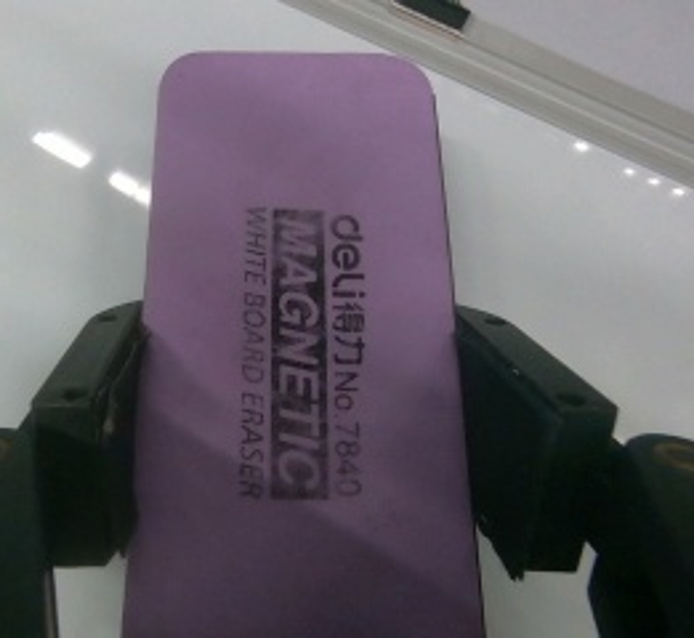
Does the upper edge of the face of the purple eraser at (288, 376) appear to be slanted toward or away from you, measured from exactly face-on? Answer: away
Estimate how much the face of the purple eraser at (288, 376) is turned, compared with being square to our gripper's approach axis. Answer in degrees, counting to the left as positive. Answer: 2
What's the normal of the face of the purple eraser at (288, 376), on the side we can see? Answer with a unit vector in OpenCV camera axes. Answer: [0.16, -0.27, -0.95]
